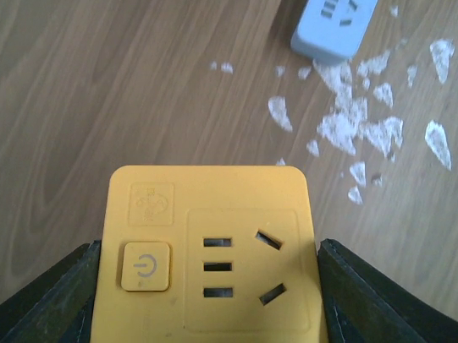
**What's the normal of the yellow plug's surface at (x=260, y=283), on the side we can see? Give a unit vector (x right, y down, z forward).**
x=0.09, y=-0.39, z=-0.92

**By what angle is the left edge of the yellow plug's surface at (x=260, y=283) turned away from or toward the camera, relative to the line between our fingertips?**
Toward by 3°.

